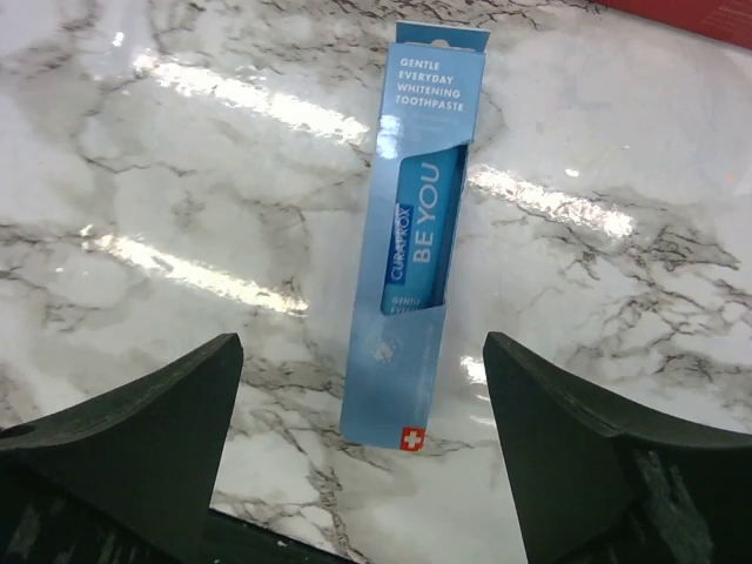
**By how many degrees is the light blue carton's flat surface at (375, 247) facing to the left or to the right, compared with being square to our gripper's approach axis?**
3 degrees to the left

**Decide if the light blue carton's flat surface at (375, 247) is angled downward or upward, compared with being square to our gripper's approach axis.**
upward

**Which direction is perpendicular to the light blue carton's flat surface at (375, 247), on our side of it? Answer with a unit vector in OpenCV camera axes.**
[-0.05, 0.13, -0.99]

